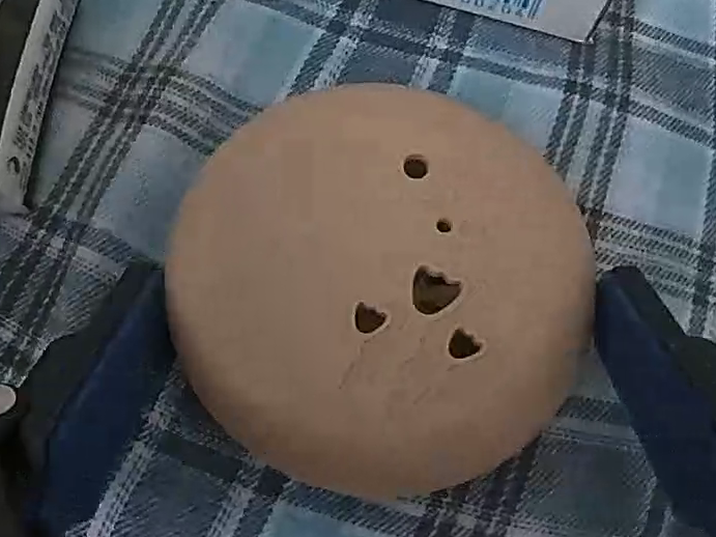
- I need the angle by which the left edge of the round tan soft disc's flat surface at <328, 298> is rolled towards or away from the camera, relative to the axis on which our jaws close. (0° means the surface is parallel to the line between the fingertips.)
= 3° towards
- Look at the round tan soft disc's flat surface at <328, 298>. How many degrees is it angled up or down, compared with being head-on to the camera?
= 15° up
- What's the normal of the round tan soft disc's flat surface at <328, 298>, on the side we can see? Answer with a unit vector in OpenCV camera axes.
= x=0.03, y=-0.31, z=-0.95
